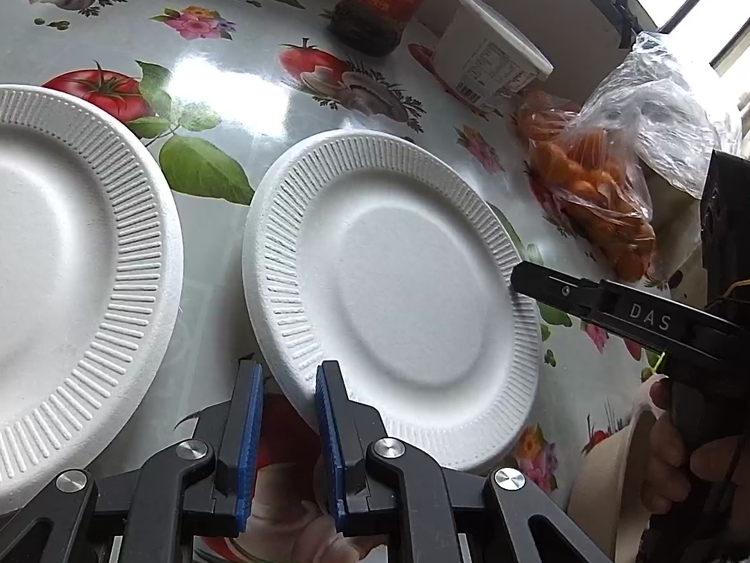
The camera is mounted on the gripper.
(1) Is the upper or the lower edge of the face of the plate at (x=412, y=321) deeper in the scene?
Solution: upper
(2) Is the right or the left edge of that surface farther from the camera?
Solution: right
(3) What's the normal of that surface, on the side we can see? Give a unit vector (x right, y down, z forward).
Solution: [0.55, -0.40, -0.73]
